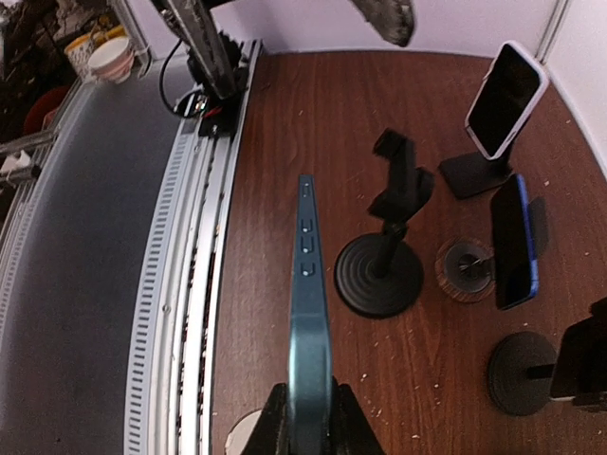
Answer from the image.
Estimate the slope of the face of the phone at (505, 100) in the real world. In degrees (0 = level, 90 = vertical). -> 84 deg
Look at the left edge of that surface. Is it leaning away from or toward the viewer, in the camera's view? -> away from the viewer
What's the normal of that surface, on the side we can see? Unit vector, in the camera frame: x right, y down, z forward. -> (-0.97, 0.22, -0.13)
